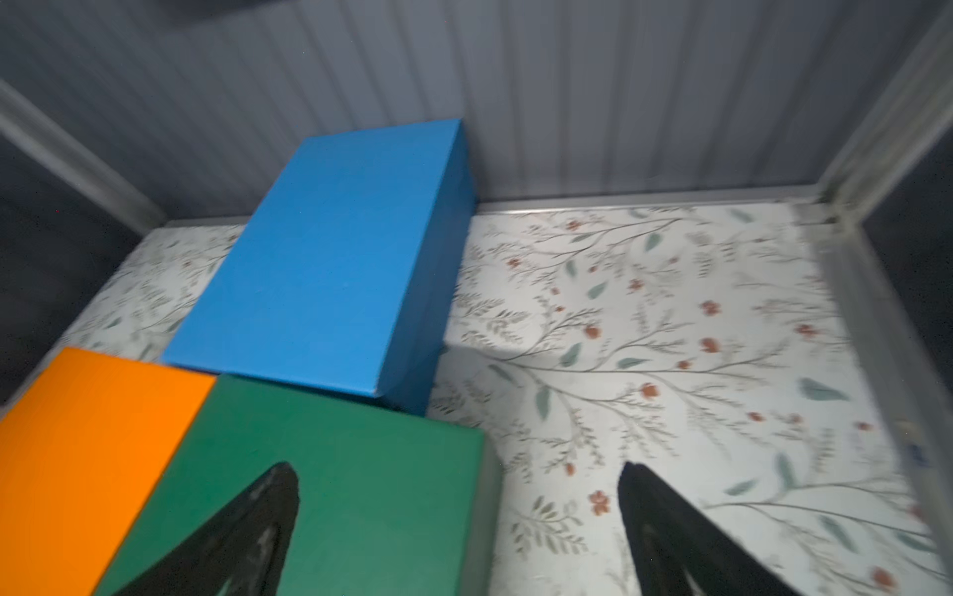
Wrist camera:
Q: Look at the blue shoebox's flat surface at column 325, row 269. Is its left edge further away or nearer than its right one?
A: Further away
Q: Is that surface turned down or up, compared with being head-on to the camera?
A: Up
